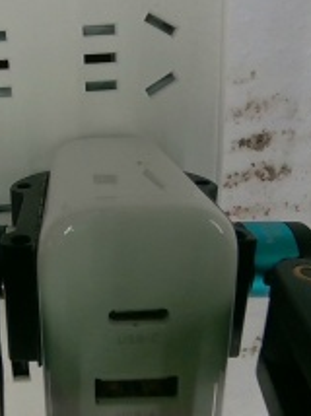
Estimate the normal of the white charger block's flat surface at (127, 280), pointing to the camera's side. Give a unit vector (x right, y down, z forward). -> x=0.22, y=0.29, z=-0.93
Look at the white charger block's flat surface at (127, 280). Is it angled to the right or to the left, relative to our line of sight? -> To the right.
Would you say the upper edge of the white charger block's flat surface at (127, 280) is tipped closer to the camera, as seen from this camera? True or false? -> True.
